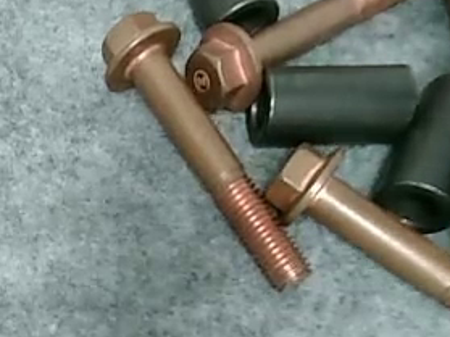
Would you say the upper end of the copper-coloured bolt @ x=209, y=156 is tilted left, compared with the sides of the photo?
Yes
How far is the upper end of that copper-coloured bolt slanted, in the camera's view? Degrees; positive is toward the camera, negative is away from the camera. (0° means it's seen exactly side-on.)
-18
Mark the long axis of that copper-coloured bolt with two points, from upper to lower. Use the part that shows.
x=120, y=21 and x=294, y=284
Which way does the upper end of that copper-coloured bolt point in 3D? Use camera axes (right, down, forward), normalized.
[-0.54, -0.79, 0.28]
